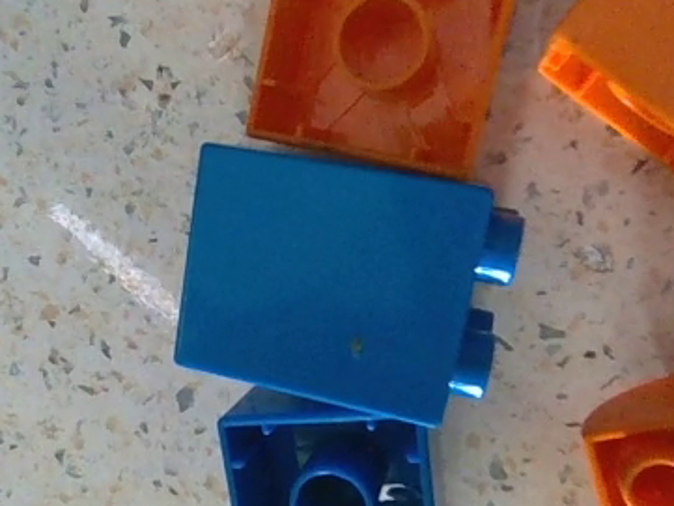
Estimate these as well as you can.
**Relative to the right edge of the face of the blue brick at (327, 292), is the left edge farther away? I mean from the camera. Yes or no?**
Yes

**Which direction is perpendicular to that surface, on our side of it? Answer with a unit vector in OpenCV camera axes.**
x=-0.19, y=0.08, z=-0.98

